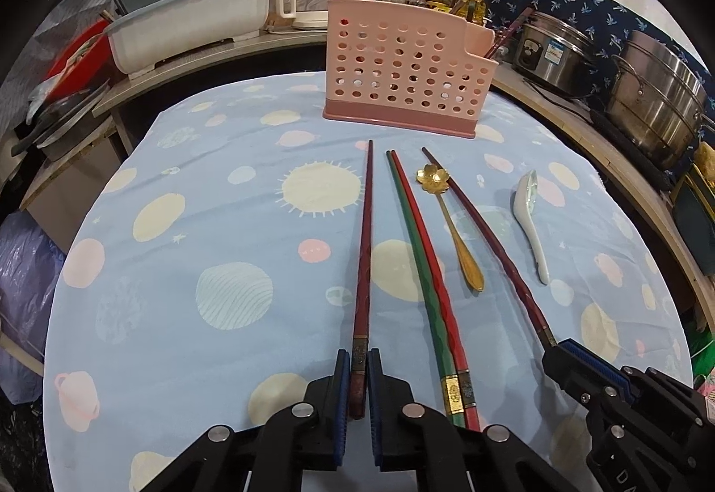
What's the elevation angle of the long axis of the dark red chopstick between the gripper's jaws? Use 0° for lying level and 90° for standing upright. 2 degrees
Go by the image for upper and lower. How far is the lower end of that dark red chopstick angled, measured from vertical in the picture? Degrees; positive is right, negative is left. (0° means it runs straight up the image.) -3
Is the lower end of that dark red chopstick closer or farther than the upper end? closer
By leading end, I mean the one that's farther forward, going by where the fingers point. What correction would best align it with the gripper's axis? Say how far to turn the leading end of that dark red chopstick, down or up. turn it 41 degrees down
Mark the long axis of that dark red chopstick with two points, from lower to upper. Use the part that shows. (355, 418) and (371, 140)
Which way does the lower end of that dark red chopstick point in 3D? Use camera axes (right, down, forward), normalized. (-0.06, 0.75, -0.66)
